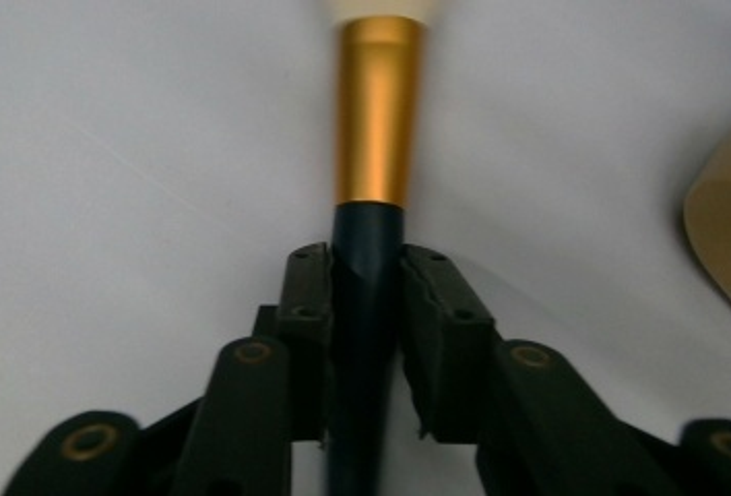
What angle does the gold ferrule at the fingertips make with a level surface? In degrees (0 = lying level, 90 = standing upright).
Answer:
8°
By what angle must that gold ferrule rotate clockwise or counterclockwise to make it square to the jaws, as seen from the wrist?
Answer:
turn it counterclockwise by 5°
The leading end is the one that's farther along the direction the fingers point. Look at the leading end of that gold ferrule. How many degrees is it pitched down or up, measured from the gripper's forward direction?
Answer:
up by 71°
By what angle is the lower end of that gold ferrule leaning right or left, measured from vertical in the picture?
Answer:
left by 4°
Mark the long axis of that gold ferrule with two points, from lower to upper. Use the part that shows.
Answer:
(369, 206) and (384, 16)
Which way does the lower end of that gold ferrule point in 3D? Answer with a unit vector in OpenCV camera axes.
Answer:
[-0.08, 1.00, -0.02]
